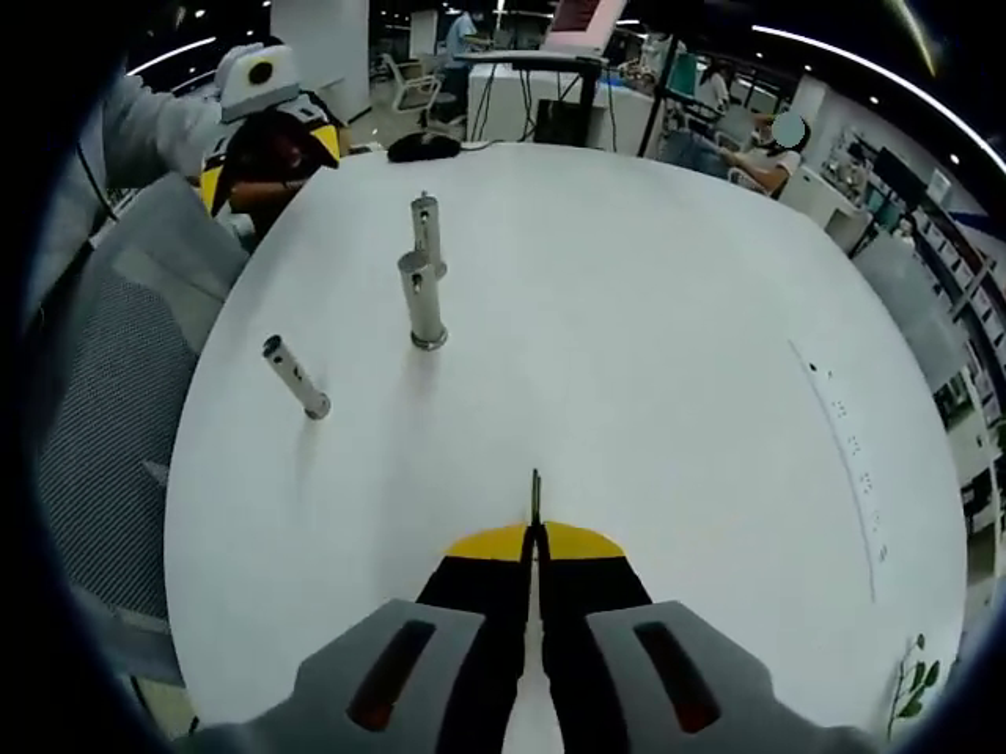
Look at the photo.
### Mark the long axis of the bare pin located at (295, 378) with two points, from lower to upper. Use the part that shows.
(325, 415) and (267, 339)

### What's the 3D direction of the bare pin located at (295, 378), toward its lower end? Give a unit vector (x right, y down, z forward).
x=-0.03, y=0.55, z=0.83

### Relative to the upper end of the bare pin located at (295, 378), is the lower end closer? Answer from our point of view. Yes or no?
no

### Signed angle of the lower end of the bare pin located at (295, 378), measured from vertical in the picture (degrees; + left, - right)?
-37

